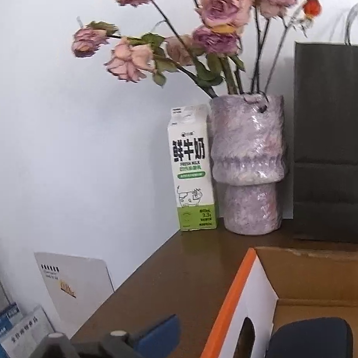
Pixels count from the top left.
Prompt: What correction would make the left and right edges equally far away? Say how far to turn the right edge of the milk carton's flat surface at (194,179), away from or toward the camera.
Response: Turn it 11 degrees away from the camera.

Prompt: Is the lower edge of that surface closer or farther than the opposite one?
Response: Farther.

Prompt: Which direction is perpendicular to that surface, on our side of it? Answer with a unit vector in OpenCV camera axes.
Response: [-0.24, 0.19, -0.95]

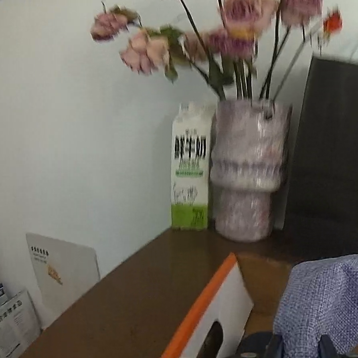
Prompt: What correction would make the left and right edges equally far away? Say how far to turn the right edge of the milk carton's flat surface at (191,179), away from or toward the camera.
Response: Turn it 14 degrees away from the camera.

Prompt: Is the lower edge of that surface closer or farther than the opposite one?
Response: Farther.

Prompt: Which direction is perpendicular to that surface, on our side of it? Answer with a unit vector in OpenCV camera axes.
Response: [-0.28, 0.18, -0.94]

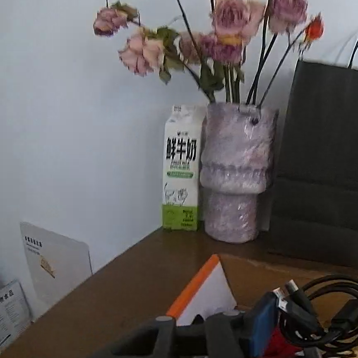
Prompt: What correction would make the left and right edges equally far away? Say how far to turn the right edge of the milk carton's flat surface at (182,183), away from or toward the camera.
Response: Turn it 15 degrees away from the camera.

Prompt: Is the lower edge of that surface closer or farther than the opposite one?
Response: Farther.

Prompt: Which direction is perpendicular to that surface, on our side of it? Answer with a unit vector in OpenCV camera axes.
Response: [-0.27, 0.18, -0.95]

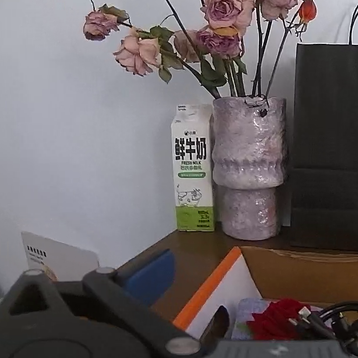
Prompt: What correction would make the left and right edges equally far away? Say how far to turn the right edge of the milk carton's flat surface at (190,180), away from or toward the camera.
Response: Turn it 15 degrees away from the camera.

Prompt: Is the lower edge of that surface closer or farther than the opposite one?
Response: Farther.

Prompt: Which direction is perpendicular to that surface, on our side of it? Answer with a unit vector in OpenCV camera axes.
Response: [-0.29, 0.17, -0.94]

